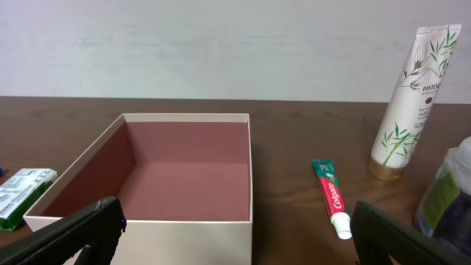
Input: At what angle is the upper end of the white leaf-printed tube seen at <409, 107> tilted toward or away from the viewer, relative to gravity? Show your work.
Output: Ends: upper <443, 24>; lower <380, 178>
Axis, lower to upper (right, down, forward): [0.00, -0.86, -0.51]
Up: [0.00, -0.86, -0.52]
Result: away by 1 degree
